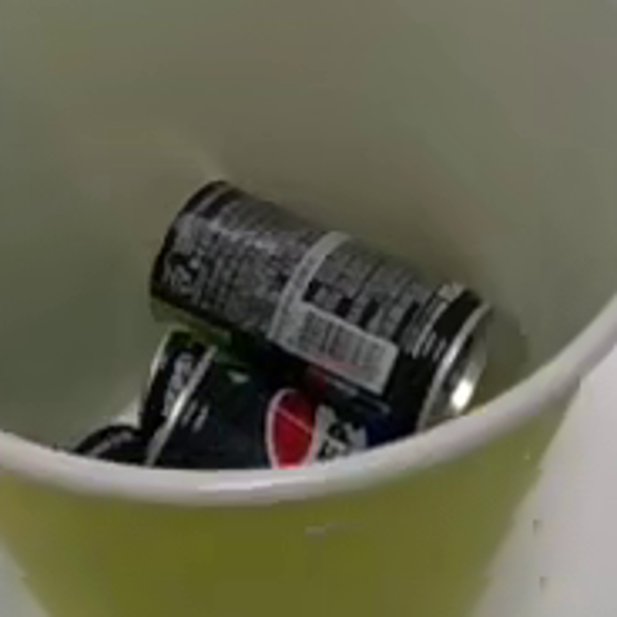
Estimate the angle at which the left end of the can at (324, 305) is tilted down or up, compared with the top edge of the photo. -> up by 26 degrees
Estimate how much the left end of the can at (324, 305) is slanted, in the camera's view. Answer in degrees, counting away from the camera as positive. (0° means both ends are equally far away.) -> 20
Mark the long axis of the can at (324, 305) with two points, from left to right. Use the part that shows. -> (169, 230) and (480, 380)
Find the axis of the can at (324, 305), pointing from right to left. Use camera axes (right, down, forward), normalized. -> x=-0.85, y=-0.41, z=0.34
